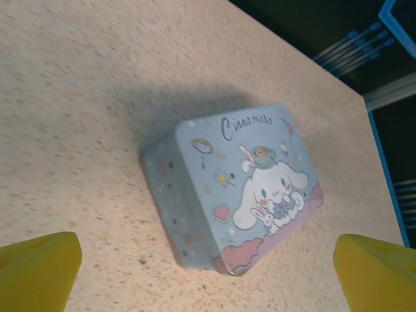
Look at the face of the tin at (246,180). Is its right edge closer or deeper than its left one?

deeper

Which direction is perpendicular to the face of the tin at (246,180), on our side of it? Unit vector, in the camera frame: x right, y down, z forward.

[0.60, -0.28, -0.75]

